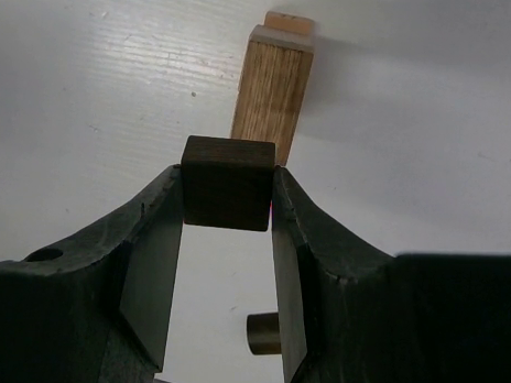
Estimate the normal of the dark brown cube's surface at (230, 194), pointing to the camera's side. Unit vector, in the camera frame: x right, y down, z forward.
x=-0.01, y=0.63, z=-0.78
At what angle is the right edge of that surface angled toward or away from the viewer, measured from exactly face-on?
Toward the viewer by 4°.
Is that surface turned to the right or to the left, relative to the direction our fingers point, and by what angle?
To the left by 1°.
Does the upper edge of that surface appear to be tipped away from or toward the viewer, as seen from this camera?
Toward the viewer.
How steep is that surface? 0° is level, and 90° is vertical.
9°.
